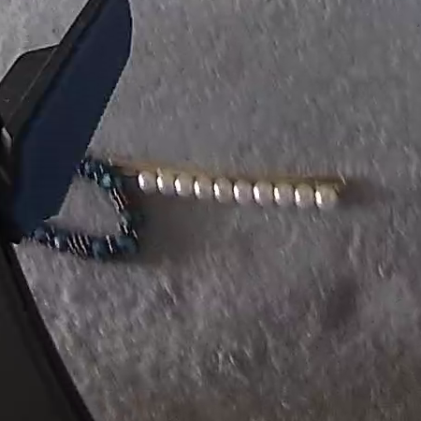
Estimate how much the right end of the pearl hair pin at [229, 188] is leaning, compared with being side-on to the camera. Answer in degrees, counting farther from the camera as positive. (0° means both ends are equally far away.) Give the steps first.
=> Ends: right [345, 195]; left [114, 172]
Axis, left to right (right, down, forward): x=0.94, y=0.10, z=-0.31
Result: -17
